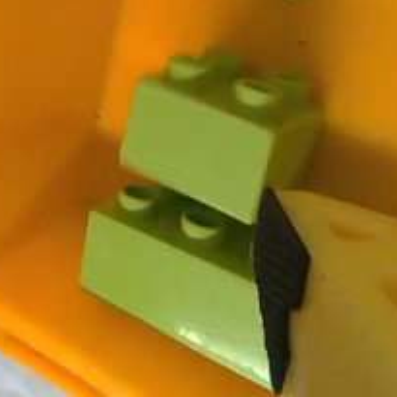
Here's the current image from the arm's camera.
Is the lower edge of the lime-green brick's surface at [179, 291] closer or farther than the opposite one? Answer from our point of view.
farther
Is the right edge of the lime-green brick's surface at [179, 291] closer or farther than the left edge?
closer
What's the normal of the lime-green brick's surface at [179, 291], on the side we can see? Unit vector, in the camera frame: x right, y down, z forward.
[-0.44, 0.26, -0.86]
